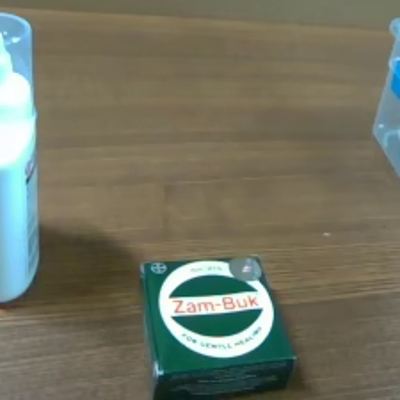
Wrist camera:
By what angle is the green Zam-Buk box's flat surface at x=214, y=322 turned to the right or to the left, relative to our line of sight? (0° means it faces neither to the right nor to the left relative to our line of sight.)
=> right by 11 deg
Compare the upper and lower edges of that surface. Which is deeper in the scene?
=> upper
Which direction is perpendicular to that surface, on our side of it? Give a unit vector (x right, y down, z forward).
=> (0.14, -0.72, -0.68)
